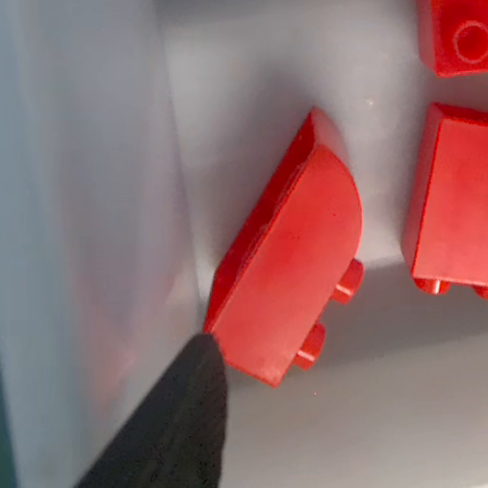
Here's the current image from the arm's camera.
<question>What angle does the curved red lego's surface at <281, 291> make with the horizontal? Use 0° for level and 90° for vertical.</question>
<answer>4°</answer>
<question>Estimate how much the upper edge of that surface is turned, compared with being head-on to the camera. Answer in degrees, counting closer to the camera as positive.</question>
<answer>27</answer>
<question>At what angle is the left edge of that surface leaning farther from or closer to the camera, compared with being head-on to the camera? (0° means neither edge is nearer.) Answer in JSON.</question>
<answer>{"direction": "closer", "degrees": 4}</answer>
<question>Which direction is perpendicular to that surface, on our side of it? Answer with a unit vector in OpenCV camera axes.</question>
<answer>[0.01, 0.40, -0.92]</answer>
